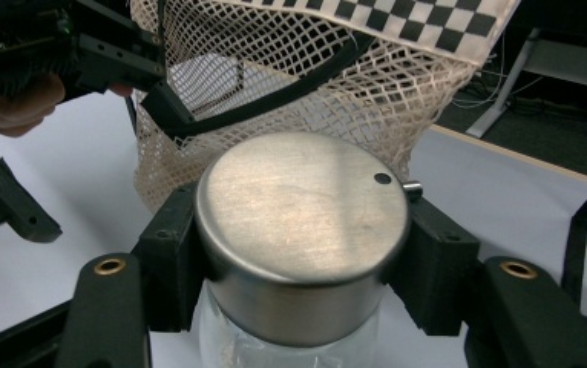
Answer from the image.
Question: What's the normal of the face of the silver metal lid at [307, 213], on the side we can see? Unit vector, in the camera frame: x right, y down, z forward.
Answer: x=0.09, y=-0.69, z=-0.72

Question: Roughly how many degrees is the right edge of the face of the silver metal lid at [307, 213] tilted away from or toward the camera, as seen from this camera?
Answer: Away by 9 degrees

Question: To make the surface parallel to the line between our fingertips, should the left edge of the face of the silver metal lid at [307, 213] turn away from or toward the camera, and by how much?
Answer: Turn it away from the camera by 1 degree

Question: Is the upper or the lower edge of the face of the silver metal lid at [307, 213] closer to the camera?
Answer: Lower

